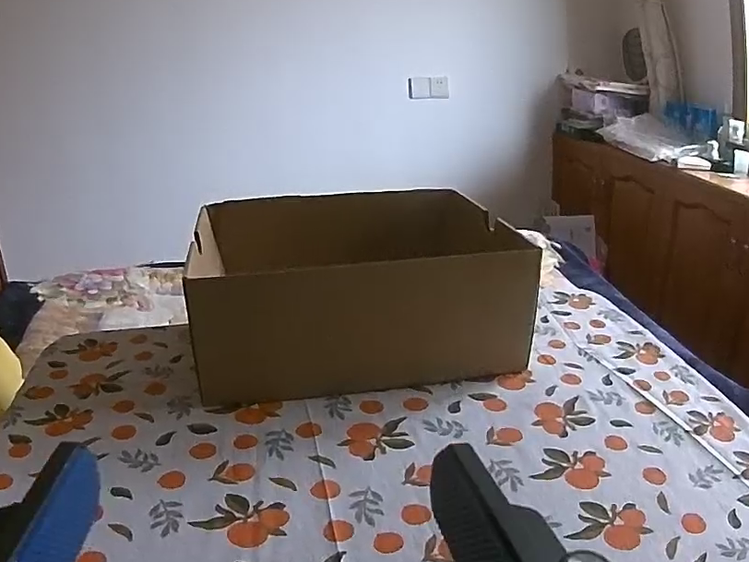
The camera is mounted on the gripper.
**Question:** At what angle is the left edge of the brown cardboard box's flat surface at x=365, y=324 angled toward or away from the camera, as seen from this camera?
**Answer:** Toward the camera by 14°

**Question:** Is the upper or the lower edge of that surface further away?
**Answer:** The lower edge

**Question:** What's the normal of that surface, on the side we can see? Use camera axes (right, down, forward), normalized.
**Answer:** x=0.23, y=0.41, z=-0.88

